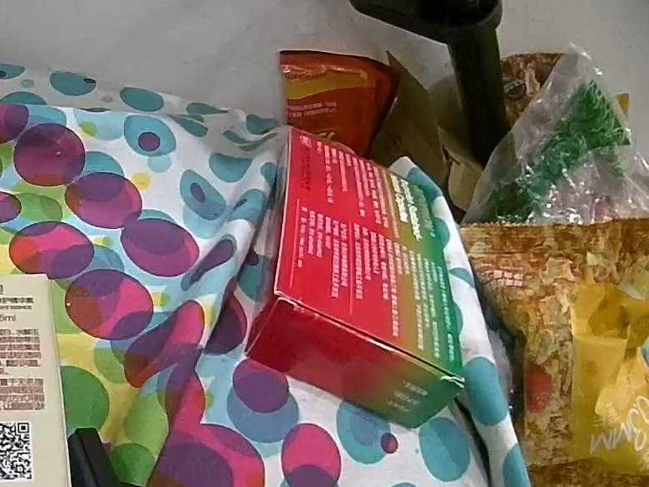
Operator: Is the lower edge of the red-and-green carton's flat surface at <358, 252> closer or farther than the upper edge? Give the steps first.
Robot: Normal (right, down, forward): [0.41, -0.72, -0.57]
Result: Closer.
